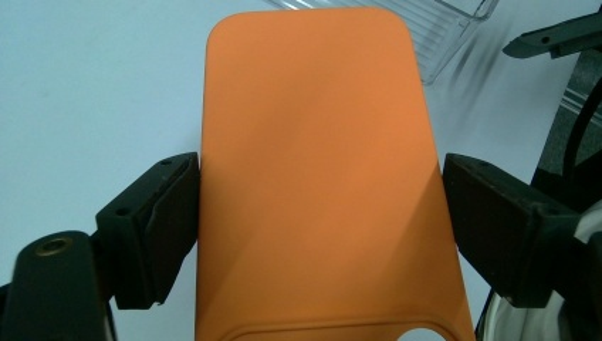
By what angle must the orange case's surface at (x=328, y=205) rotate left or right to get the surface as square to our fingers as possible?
Turn it left by 2°

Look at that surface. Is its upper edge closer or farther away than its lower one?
Farther away

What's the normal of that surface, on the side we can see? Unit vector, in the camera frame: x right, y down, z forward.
(0.03, -0.25, -0.97)

